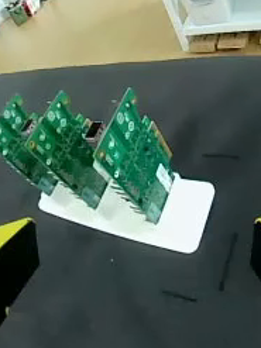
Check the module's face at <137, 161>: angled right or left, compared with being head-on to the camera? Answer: Right
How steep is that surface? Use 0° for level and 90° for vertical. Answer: 89 deg
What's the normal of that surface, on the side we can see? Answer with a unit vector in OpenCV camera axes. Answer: [0.83, 0.14, -0.54]
